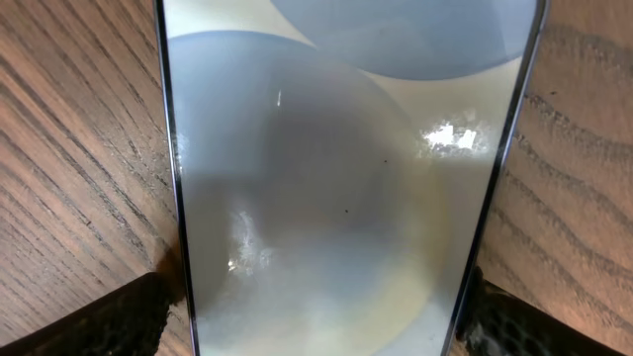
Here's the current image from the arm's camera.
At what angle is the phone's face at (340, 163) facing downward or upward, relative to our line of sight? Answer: 18 deg down.
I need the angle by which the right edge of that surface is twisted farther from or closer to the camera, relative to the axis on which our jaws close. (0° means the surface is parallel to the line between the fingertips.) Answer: 1 deg closer.
